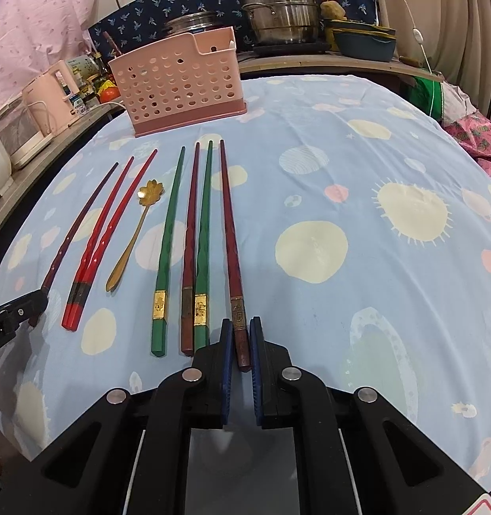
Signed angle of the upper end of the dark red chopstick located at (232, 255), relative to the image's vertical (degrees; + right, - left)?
-6

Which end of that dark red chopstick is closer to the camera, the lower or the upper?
lower

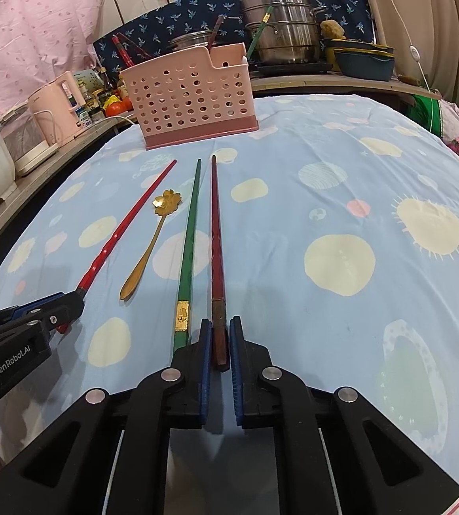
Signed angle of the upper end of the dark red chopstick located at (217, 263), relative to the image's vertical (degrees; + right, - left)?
-2

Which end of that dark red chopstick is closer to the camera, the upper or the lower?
lower

